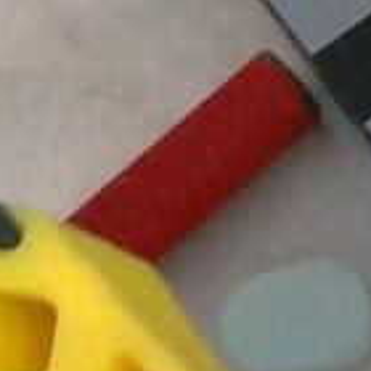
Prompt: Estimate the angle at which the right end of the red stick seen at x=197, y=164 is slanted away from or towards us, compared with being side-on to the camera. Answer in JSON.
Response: {"direction": "towards", "degrees": 2}

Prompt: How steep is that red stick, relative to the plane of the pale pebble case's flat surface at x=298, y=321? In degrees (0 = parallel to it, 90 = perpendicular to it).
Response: 2 degrees.

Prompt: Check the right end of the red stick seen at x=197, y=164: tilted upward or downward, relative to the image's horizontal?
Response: Up.

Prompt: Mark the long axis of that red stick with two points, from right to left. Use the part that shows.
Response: x=301, y=82 and x=91, y=247

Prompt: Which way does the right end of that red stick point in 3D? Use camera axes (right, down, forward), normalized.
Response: [0.79, -0.62, -0.05]

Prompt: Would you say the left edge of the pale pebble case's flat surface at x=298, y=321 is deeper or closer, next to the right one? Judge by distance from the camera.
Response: Deeper.

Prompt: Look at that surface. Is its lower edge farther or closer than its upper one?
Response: Closer.

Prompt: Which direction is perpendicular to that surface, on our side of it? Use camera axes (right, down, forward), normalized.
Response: [-0.38, -0.36, -0.85]

